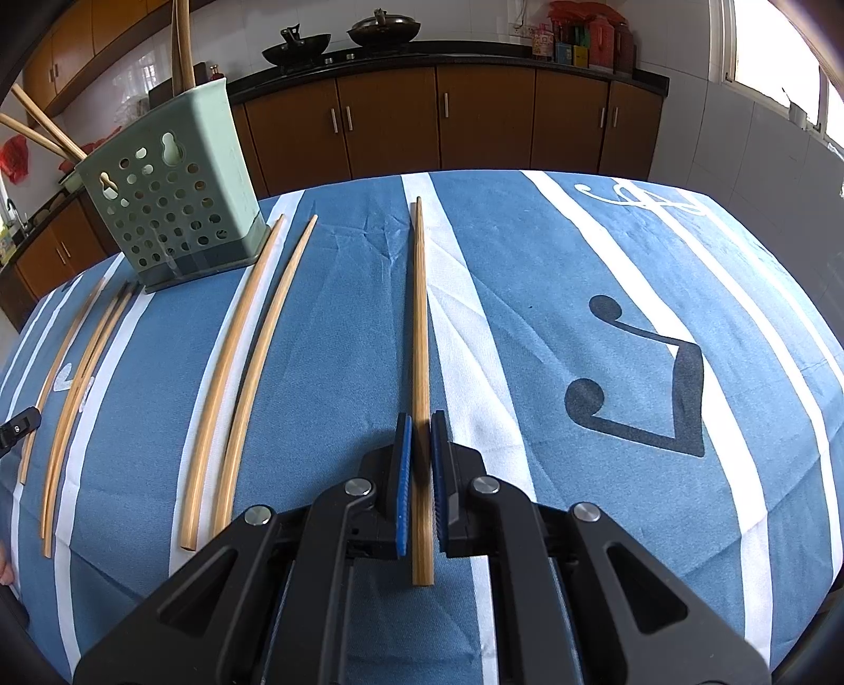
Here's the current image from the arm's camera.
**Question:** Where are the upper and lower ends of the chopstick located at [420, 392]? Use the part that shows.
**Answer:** [418, 197] and [422, 586]

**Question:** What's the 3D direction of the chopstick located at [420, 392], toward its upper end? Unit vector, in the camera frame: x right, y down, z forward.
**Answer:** x=-0.01, y=-0.75, z=0.66

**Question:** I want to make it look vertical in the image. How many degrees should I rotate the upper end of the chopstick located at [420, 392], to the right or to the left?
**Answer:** turn it 1 degree right

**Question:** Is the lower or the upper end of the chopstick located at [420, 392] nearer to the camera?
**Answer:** lower

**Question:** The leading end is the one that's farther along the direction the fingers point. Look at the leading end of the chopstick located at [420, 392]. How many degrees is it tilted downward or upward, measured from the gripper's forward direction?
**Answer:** 34 degrees up

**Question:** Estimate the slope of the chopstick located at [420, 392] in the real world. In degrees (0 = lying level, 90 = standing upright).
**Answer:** 1 degree

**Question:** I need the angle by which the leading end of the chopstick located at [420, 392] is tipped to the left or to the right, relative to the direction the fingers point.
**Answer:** 1 degree left

